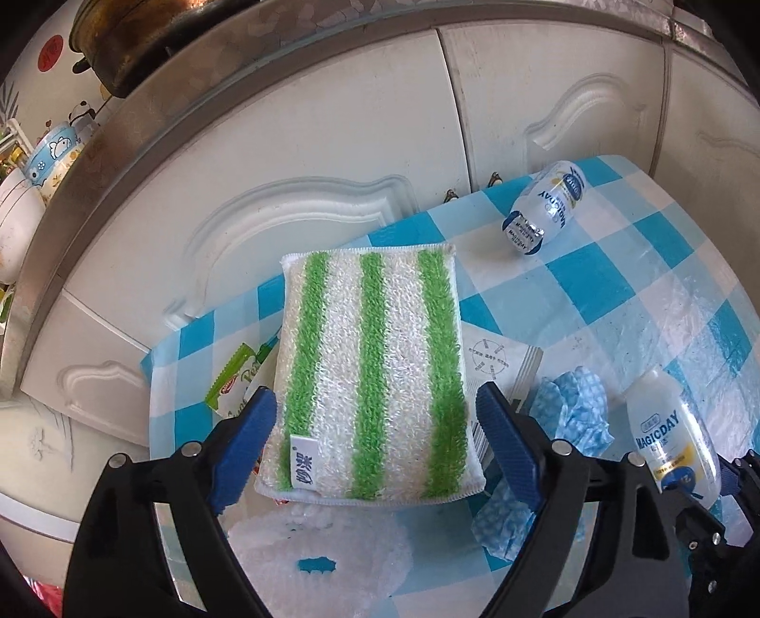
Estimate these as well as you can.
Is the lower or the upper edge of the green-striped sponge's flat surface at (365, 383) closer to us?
lower
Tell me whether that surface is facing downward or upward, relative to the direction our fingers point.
up
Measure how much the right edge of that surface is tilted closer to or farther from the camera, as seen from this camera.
closer by 5°
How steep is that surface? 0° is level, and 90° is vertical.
14°
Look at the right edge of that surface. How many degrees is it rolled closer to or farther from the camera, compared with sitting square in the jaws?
closer by 4°
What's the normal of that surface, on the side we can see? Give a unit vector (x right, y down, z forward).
x=-0.04, y=-0.46, z=-0.89
